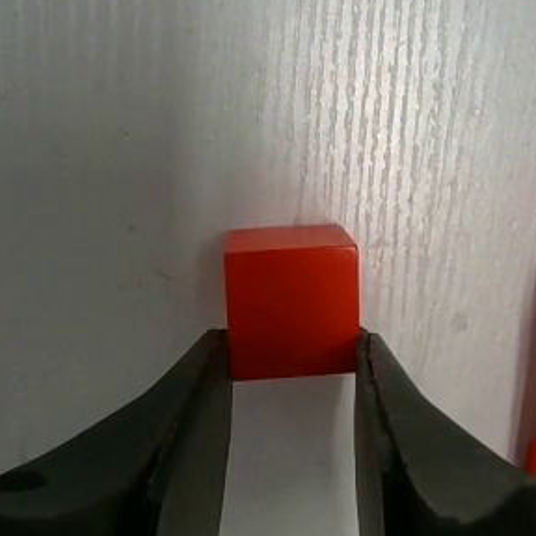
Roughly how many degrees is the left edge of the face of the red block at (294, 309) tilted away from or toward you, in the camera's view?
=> toward me by 4 deg
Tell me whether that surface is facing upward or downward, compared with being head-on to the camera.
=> downward
